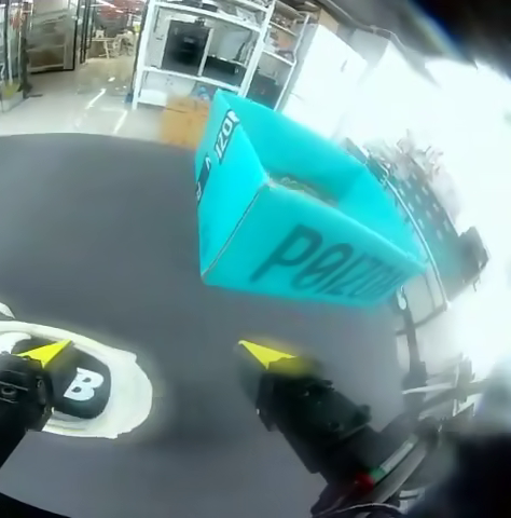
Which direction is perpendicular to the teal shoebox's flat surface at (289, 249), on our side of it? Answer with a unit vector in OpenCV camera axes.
[0.13, 0.82, -0.56]
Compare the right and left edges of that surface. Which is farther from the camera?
the right edge
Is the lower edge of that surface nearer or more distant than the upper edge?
more distant
